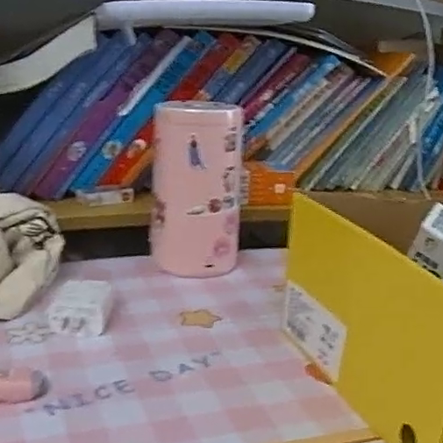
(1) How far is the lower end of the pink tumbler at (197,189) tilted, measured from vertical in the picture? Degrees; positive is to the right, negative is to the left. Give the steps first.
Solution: Ends: lower (194,277); upper (200,101)
Result: -2
